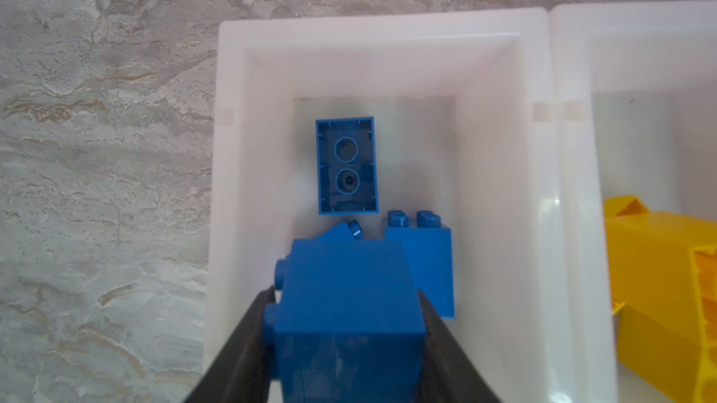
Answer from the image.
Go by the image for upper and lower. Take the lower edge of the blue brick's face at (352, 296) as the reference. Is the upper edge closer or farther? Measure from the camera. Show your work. Normal (right, down, forward): [-0.01, -0.82, -0.57]
Result: Farther.
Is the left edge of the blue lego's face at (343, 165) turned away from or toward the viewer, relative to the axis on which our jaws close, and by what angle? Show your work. Normal (right, down, forward): [-0.08, 0.12, -0.99]
Line between the fingertips: [1.00, -0.01, 0.06]
Result: Away by 8°.
